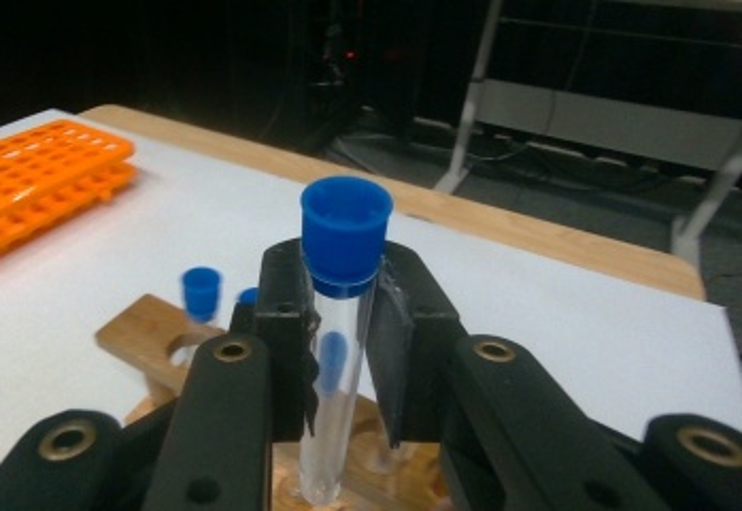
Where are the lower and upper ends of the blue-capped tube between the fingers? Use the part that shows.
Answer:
[323, 505] and [351, 177]
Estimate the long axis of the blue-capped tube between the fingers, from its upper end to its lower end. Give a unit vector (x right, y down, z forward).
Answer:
x=-0.10, y=0.83, z=0.55
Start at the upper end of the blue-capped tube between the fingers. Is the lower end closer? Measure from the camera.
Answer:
No
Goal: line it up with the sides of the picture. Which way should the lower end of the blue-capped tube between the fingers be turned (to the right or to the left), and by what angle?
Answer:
Turn it right by 5 degrees
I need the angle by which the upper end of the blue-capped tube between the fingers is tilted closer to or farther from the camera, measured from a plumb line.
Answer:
Farther by 3 degrees
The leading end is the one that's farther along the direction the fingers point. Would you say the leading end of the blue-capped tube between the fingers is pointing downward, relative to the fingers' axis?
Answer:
Yes
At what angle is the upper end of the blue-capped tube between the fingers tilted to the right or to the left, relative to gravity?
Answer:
Left by 1 degree
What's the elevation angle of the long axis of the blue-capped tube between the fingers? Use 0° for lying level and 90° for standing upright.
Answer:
87 degrees
